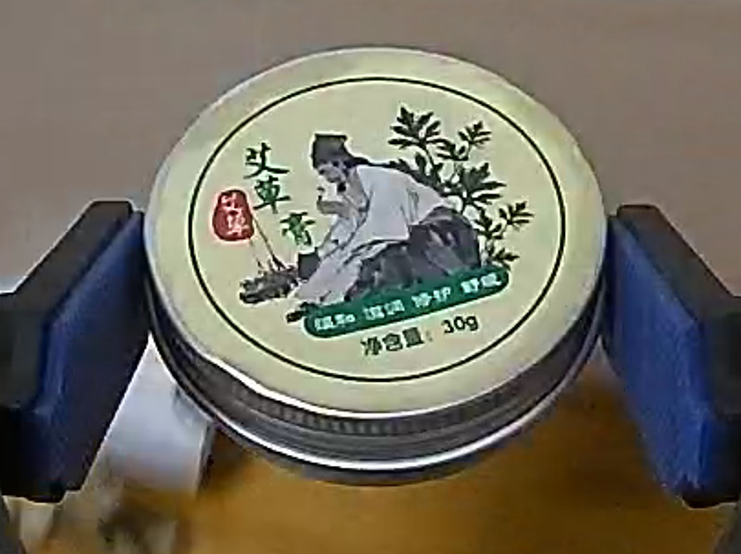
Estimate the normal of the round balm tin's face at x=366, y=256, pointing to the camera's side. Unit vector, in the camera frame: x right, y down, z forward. [0.00, -0.53, -0.85]
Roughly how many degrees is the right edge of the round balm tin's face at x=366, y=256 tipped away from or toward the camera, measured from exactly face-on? 0 deg
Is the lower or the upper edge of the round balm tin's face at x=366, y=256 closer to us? lower
